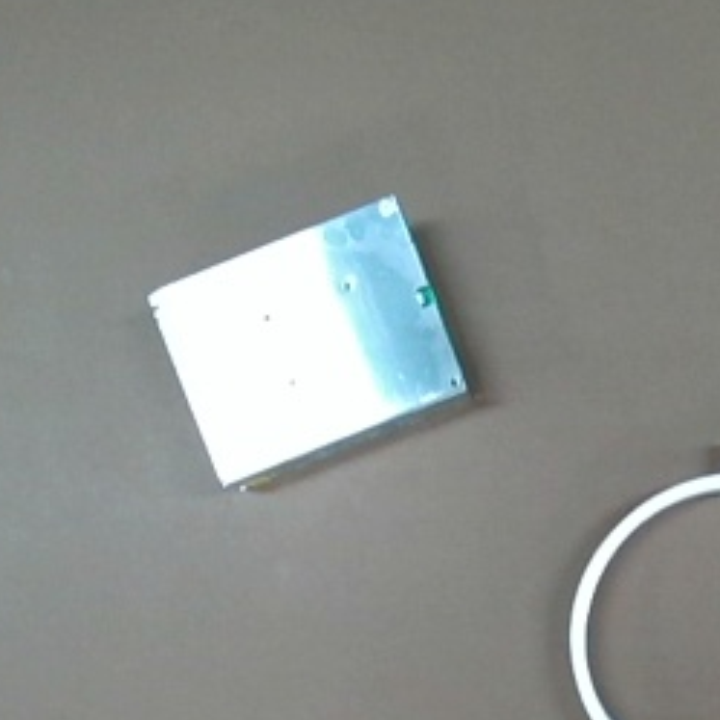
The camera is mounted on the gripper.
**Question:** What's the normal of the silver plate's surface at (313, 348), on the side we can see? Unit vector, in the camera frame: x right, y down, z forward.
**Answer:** (-0.16, -0.15, -0.98)

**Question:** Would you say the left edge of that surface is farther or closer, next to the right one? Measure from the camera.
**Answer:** farther

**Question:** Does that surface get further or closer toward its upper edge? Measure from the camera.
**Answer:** further

